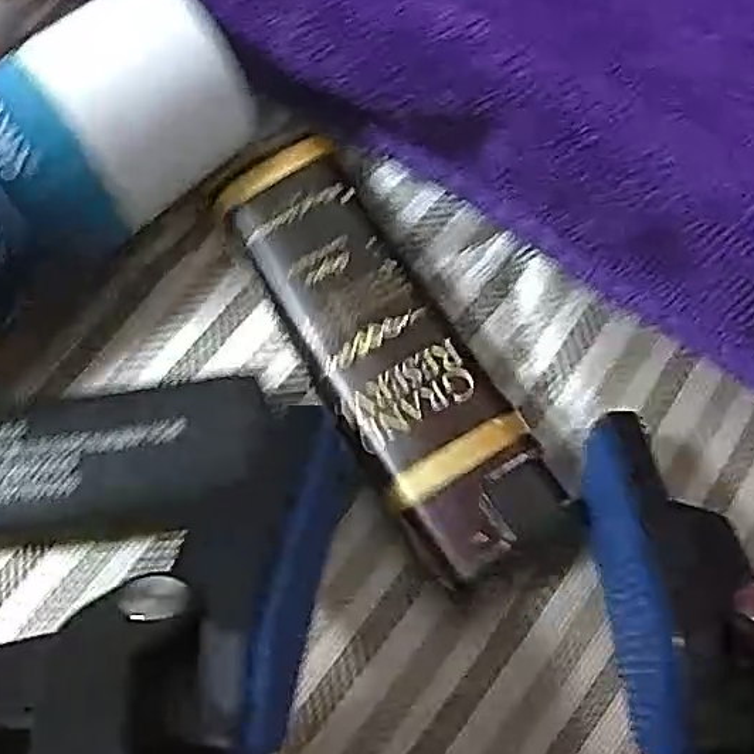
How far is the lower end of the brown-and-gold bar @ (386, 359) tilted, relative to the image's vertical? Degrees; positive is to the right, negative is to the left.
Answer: 33
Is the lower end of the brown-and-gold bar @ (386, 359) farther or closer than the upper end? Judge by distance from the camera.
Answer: Closer
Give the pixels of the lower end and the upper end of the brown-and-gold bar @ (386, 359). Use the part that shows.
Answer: (518, 558) and (260, 156)
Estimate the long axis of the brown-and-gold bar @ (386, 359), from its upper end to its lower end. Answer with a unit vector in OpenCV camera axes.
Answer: (0.51, 0.80, -0.32)
